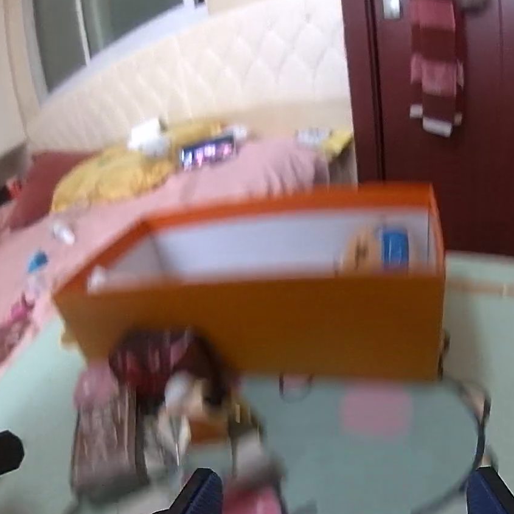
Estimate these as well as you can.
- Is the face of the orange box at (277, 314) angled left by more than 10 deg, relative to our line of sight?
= Yep
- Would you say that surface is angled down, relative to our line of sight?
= Yep
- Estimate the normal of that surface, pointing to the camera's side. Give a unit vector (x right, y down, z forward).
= (-0.32, 0.46, -0.83)
